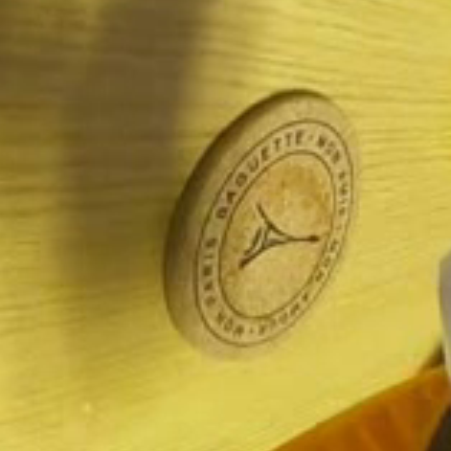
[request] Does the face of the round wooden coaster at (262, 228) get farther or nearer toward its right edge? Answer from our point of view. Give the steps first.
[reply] Normal (right, down, forward): x=0.73, y=0.28, z=-0.62
Result: farther
